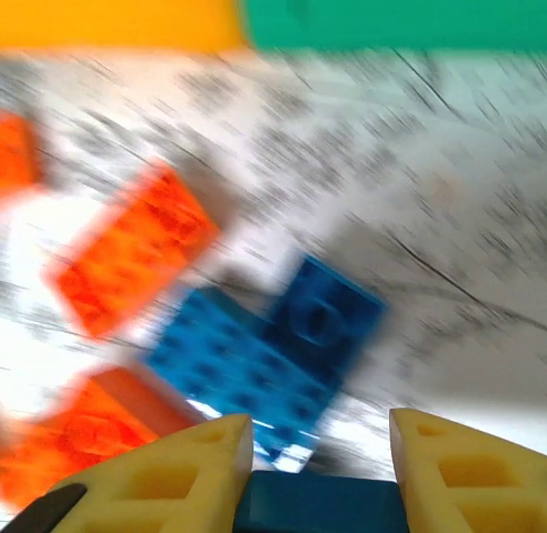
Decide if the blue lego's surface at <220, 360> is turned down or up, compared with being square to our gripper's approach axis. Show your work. Normal (right, down, forward): [-0.34, -0.01, -0.94]
Fingers: [0.07, -0.42, 0.90]
Result: Up
